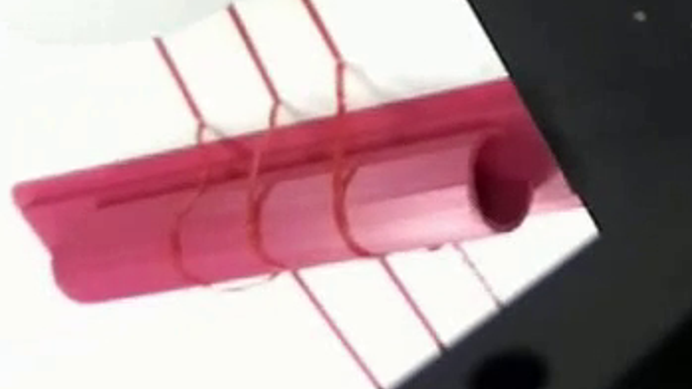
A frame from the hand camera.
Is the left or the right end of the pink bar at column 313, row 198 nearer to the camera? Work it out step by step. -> Ends: left column 20, row 265; right column 566, row 140
Axis, right to left (right, down, forward): x=-0.74, y=0.14, z=0.66
Result: The right end
